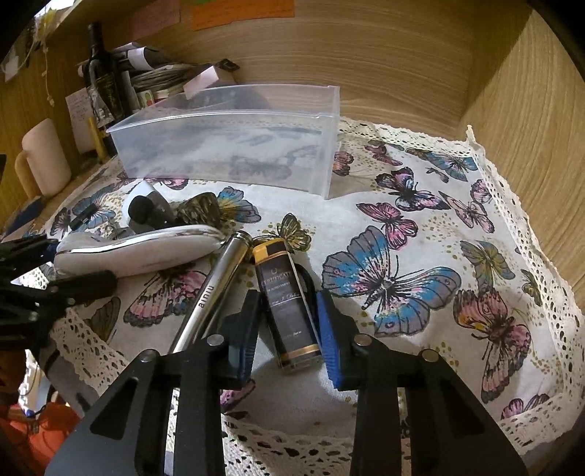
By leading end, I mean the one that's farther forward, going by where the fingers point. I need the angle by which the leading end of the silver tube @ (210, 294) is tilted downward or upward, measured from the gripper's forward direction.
upward by 34°
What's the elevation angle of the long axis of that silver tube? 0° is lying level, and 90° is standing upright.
0°
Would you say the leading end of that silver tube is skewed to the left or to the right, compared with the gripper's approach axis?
to the right
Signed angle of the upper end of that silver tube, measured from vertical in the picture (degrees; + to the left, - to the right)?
-28
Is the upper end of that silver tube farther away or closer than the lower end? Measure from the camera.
farther away
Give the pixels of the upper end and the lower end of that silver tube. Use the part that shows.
(245, 232) and (178, 358)
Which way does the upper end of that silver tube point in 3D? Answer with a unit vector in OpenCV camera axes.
[0.28, -0.70, 0.65]
